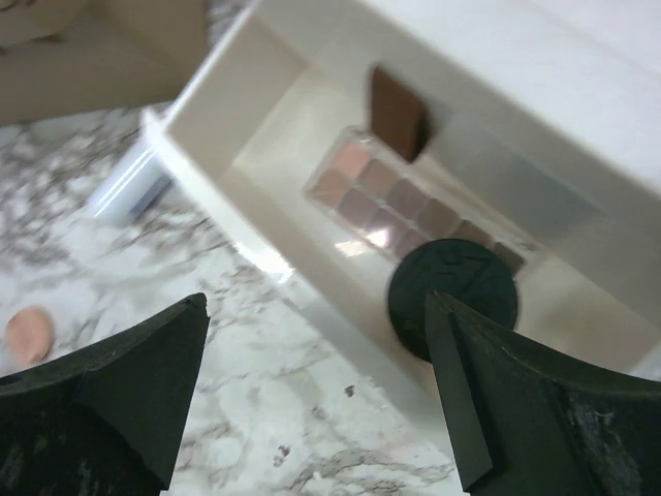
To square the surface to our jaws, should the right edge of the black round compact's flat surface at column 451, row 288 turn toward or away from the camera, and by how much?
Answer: turn it away from the camera by 19 deg
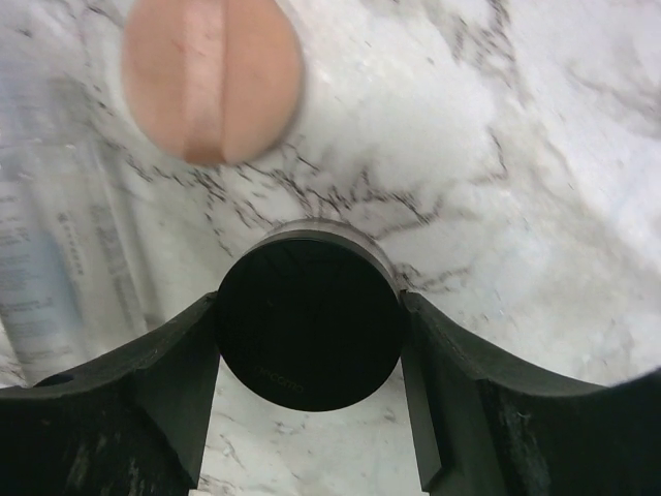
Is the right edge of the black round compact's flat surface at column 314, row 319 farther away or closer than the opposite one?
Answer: closer
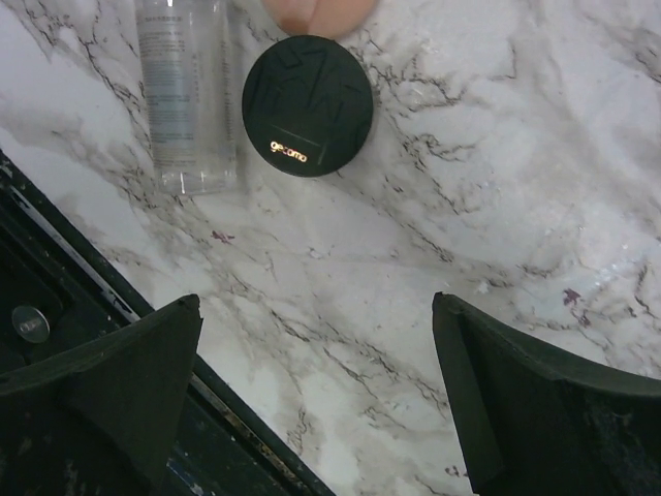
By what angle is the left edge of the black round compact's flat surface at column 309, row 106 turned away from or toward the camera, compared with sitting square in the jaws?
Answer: away from the camera by 10 deg
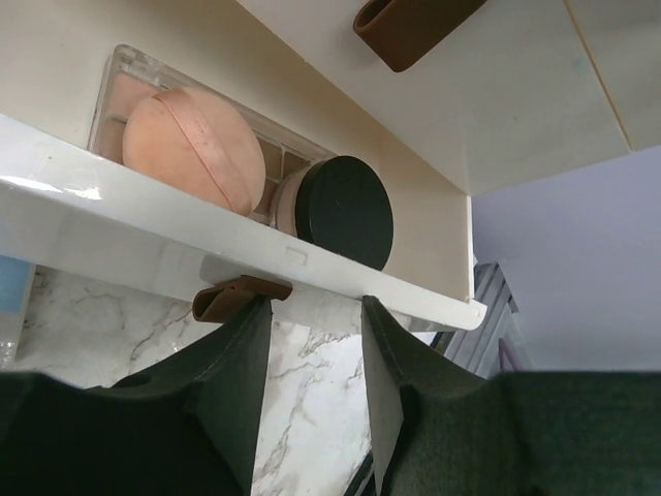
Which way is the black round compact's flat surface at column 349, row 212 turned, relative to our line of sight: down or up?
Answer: up
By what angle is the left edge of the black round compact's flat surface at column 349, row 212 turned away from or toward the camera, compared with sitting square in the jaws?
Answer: toward the camera by 43 deg
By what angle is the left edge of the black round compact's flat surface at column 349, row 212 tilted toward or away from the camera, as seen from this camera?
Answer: toward the camera by 46 deg
